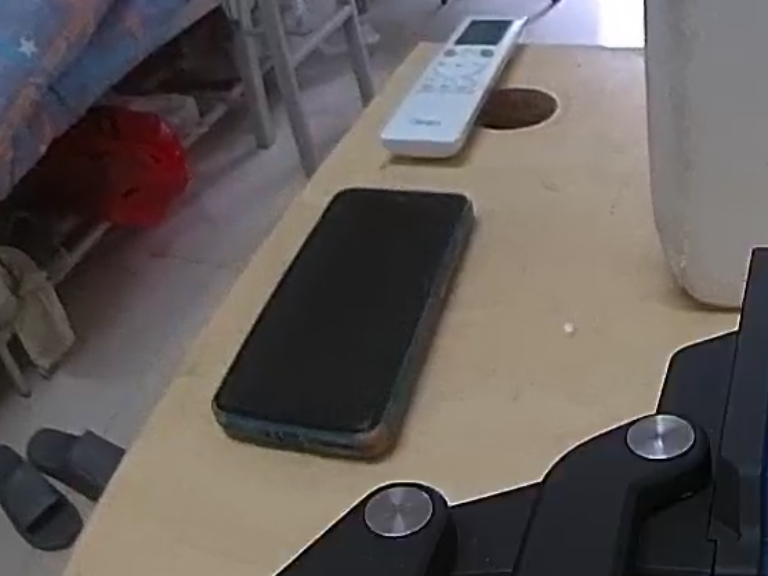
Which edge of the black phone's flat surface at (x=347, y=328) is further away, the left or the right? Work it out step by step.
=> Normal (right, down, forward): (-0.20, -0.77, -0.60)
Result: The left edge
